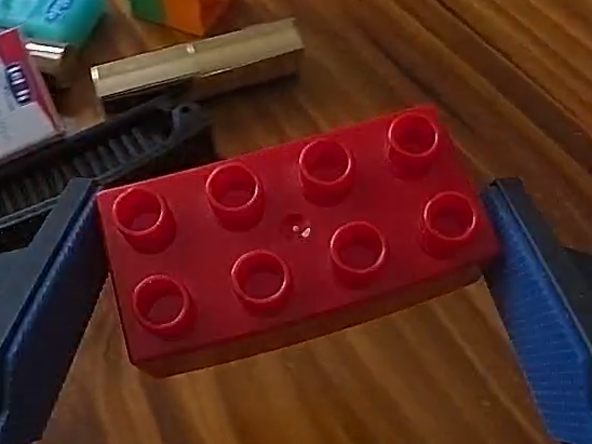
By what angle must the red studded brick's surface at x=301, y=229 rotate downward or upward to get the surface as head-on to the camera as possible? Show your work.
Normal (right, down, forward): x=0.00, y=-0.35, z=-0.94
Result: Turn it 20° downward
